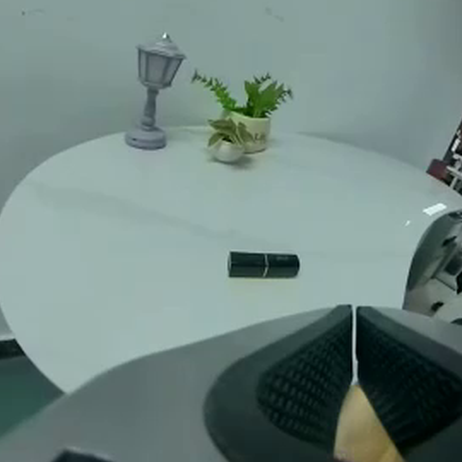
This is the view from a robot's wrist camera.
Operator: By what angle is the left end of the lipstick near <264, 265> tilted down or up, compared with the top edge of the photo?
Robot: 2° up.
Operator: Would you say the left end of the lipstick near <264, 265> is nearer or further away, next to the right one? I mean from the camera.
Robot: Nearer.
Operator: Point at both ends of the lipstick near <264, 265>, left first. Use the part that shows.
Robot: <228, 264> and <300, 266>
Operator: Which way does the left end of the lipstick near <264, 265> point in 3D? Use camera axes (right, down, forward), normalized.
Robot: x=-0.99, y=-0.10, z=-0.14
